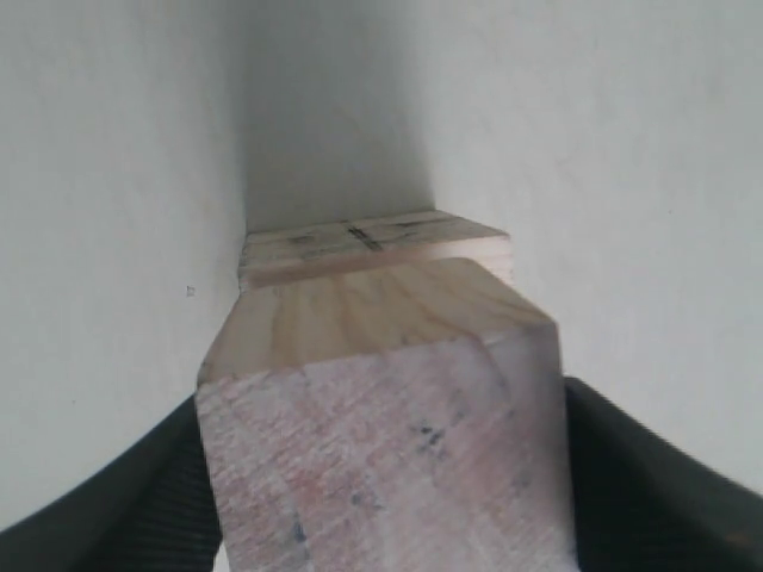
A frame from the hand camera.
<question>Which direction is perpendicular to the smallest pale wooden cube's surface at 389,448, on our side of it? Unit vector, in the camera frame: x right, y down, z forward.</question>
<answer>(0.19, 0.12, -0.98)</answer>
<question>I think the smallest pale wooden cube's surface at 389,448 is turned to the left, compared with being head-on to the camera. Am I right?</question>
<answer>No.</answer>
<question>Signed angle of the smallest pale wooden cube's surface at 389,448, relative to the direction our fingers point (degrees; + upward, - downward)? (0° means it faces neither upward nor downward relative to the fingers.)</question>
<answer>16</answer>
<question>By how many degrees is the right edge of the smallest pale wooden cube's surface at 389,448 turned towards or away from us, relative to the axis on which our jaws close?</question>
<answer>10° away from us.</answer>
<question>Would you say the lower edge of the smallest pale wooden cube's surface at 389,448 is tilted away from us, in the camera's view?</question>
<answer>Yes.</answer>
